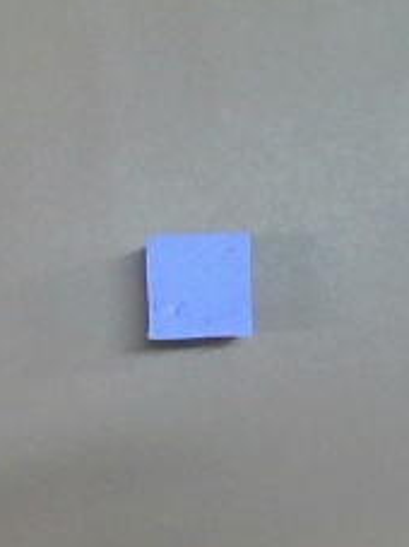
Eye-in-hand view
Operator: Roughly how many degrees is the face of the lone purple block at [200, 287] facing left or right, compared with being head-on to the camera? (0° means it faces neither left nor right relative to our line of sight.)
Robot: 2° right.
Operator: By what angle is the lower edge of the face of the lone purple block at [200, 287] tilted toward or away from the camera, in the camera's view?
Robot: 2° toward the camera.
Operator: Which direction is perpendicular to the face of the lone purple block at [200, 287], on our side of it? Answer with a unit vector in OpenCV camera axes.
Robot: (0.05, -0.05, -1.00)
